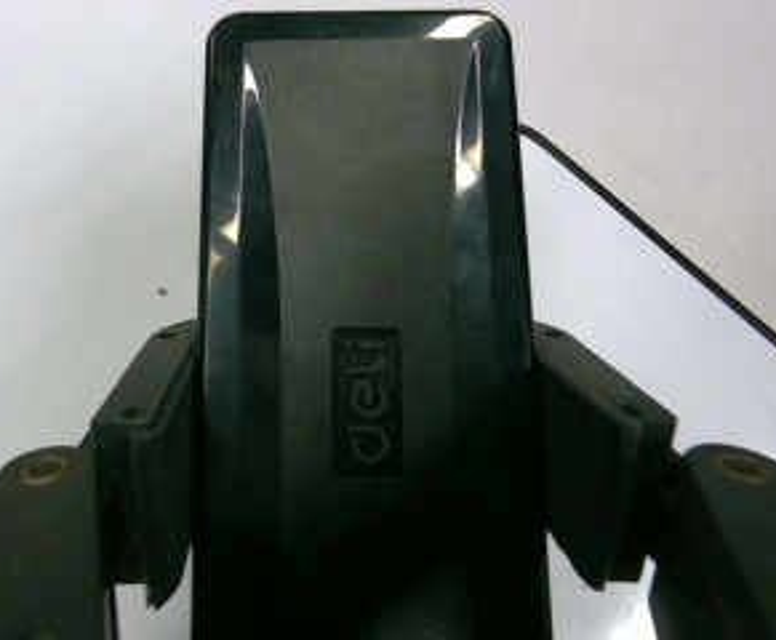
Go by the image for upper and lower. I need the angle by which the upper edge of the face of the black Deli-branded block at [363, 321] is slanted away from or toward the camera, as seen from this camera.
away by 8 deg
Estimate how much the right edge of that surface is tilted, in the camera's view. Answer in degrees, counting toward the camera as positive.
-5
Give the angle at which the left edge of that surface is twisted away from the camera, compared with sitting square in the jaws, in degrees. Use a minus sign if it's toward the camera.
1
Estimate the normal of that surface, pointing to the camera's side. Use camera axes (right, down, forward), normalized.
(0.12, -0.14, -0.98)
